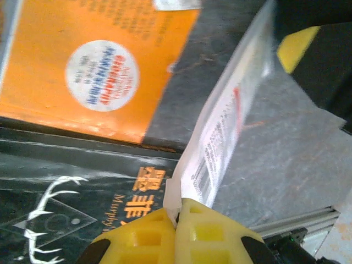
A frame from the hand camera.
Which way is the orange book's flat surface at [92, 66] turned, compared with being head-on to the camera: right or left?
Right
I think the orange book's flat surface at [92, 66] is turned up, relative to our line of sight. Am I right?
No
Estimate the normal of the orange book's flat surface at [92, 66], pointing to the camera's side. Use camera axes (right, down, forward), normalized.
x=0.50, y=0.41, z=-0.76
